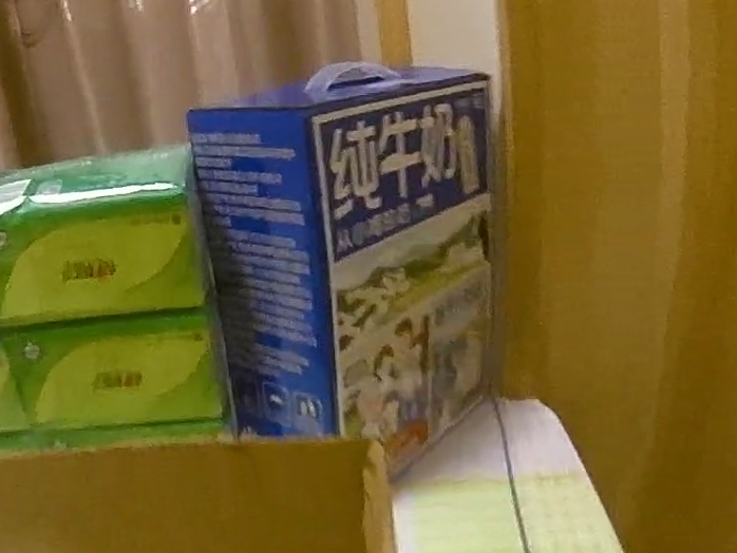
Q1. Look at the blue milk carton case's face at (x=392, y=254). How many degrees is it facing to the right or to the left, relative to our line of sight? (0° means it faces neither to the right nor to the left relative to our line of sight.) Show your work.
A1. Normal (right, down, forward): (0.83, 0.16, -0.54)
Result: 58° right

